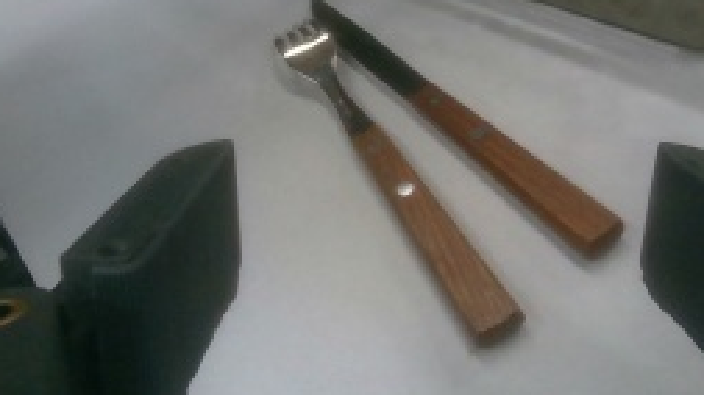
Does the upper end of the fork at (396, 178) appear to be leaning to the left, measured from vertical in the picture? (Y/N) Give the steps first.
Ends: upper (291, 27); lower (504, 335)
Result: Y
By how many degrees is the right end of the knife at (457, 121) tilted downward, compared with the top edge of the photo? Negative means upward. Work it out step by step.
Ends: right (611, 245); left (309, 3)
Result: 39
